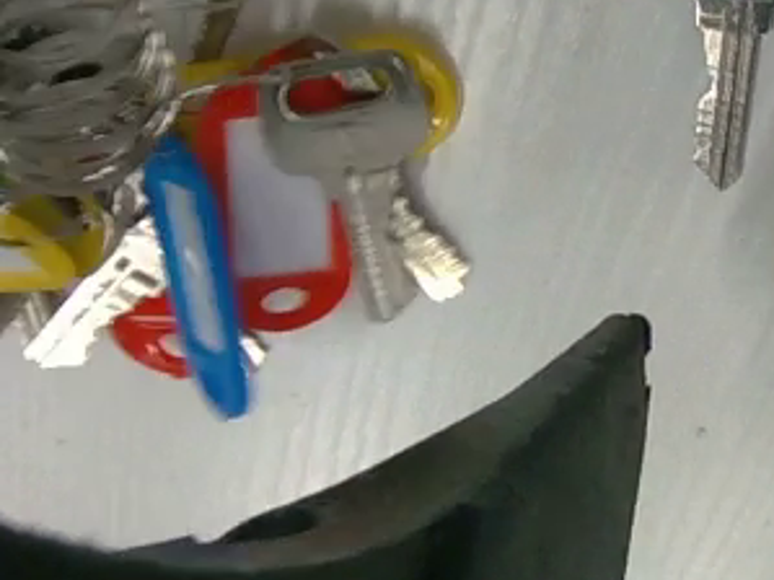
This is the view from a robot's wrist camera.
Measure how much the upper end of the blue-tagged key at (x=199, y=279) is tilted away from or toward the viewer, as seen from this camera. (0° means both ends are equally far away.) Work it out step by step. Ends: upper (x=166, y=138); lower (x=231, y=418)
Axis, lower to upper (right, down, forward): [-0.14, -0.90, -0.42]
Result: toward the viewer by 23 degrees
